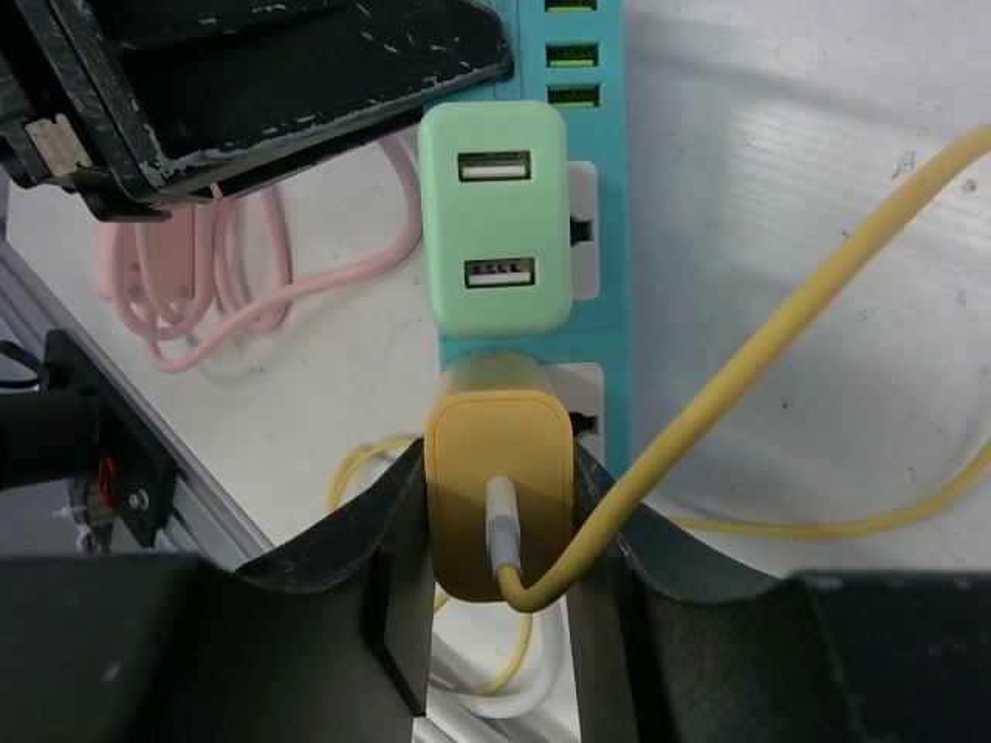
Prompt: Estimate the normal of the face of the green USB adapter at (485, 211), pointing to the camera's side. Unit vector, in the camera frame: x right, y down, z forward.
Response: (0.00, 0.18, -0.98)

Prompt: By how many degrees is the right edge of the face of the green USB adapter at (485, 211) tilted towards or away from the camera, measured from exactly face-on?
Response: 1° towards the camera

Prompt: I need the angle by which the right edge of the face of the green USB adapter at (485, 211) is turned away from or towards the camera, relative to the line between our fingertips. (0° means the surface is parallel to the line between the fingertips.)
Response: 1° away from the camera

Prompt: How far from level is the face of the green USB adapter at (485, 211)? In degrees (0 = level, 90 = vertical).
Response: 37°

